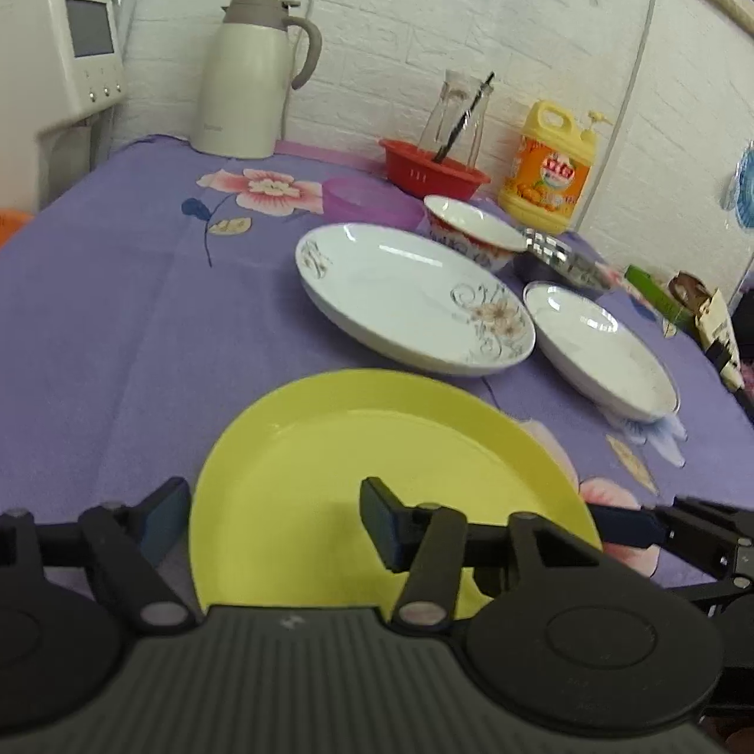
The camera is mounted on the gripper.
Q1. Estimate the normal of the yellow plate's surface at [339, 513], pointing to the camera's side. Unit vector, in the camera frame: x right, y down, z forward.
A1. (0.32, -0.74, -0.59)

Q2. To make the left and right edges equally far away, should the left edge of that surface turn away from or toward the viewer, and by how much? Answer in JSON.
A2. {"turn": "away", "degrees": 19}

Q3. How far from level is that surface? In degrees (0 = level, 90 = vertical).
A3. 1 degree.

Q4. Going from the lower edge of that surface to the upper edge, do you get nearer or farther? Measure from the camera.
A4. Farther.

